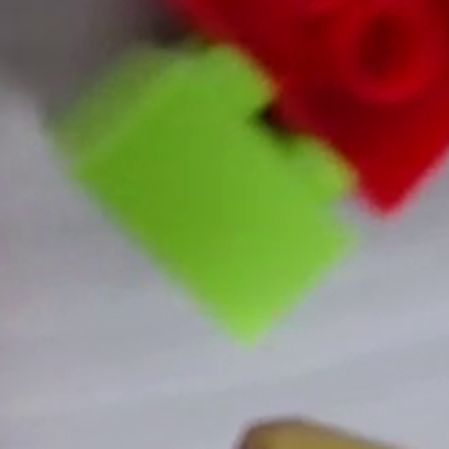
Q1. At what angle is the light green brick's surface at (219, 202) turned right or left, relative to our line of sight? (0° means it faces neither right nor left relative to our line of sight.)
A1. 15° right

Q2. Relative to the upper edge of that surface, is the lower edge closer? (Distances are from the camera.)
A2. nope

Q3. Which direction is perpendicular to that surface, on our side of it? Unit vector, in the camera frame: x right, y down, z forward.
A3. [0.26, 0.22, -0.94]

